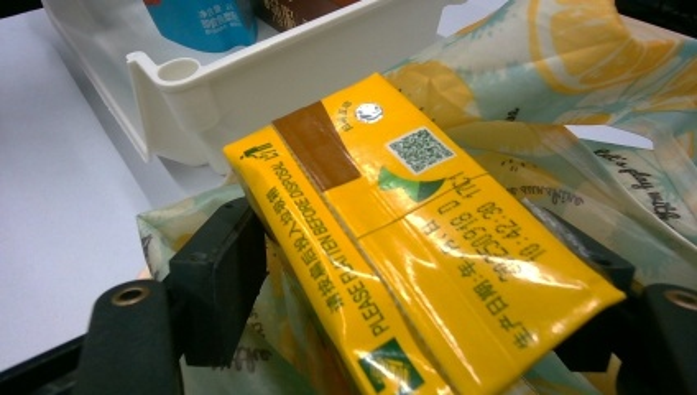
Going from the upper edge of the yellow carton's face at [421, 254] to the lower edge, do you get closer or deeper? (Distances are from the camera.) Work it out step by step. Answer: Normal (right, down, forward): x=-0.06, y=-0.52, z=-0.85
Result: closer
